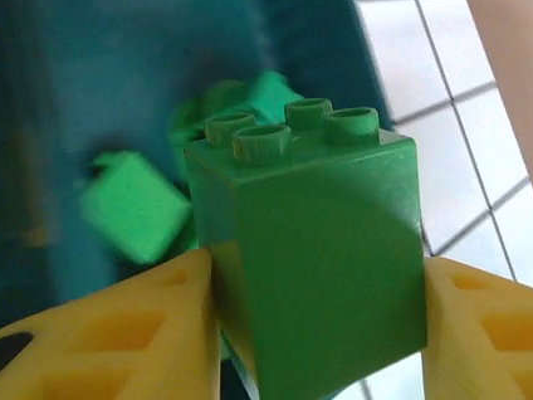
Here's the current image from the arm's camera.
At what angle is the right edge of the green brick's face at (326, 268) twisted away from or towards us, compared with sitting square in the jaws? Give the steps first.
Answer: Normal (right, down, forward): (0.31, 0.22, -0.92)
Line between the fingertips: (1.00, 0.01, -0.10)
Result: Away by 23°
